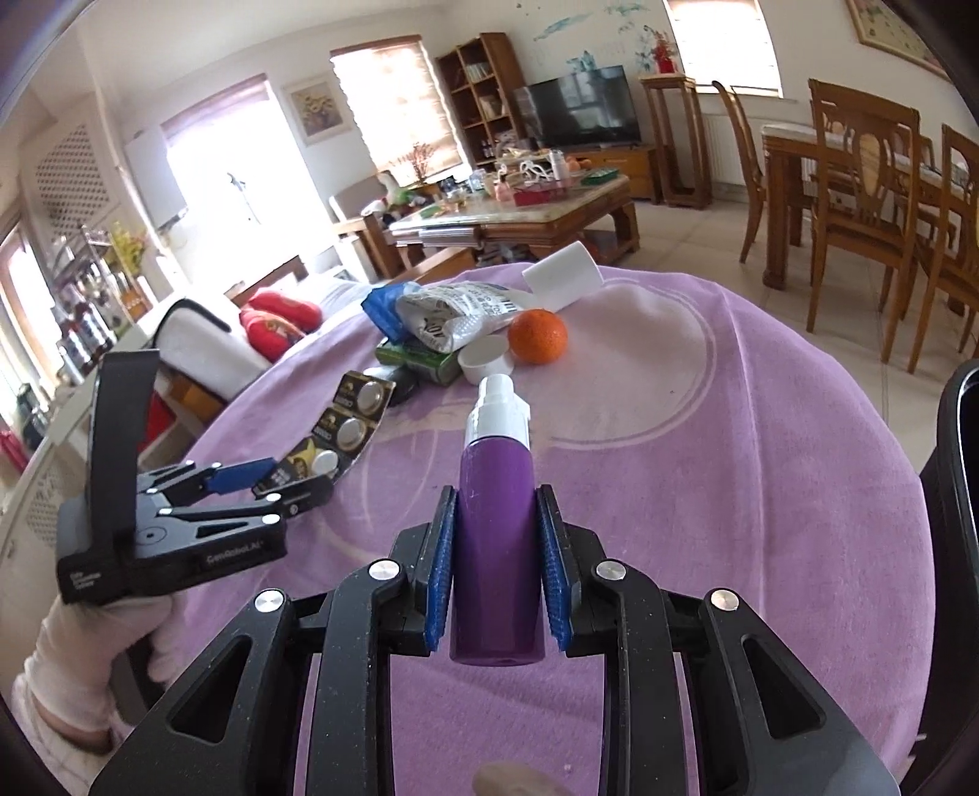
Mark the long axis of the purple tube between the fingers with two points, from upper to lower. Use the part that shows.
(500, 376) and (493, 666)
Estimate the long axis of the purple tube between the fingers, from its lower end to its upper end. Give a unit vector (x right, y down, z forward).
[0.03, -0.71, 0.70]
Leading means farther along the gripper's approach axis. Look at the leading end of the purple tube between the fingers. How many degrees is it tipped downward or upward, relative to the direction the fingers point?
32 deg up
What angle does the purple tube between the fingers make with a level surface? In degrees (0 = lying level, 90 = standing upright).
4 deg
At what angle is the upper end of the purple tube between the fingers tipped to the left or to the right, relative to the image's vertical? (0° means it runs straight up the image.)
1 deg right
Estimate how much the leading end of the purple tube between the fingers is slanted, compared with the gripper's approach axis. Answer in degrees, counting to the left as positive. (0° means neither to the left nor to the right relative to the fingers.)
-2
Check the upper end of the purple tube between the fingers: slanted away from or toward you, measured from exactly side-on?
away
